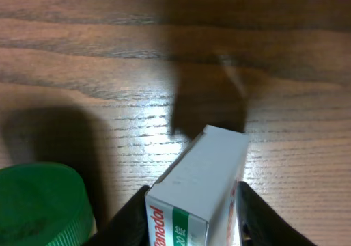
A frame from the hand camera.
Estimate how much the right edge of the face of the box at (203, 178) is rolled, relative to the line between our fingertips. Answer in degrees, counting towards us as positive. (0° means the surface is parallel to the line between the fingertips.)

-6

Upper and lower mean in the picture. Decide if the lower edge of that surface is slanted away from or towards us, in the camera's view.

Towards

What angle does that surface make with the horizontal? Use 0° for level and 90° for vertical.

84 deg

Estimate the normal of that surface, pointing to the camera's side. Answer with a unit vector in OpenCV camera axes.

(0.06, -0.82, -0.56)

